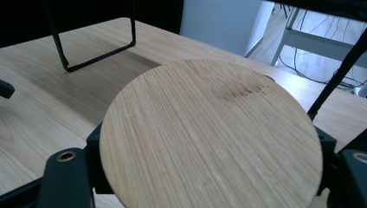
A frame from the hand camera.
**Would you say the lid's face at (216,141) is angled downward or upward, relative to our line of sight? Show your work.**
Normal (right, down, forward): (-0.01, -0.65, -0.76)
Result: up

